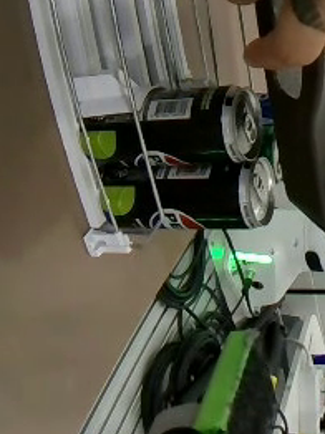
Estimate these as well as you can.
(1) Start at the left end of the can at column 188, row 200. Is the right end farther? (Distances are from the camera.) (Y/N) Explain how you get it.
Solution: Ends: right column 273, row 196; left column 102, row 204
Axis, left to right (right, down, forward): x=0.88, y=-0.04, z=-0.47
Result: N
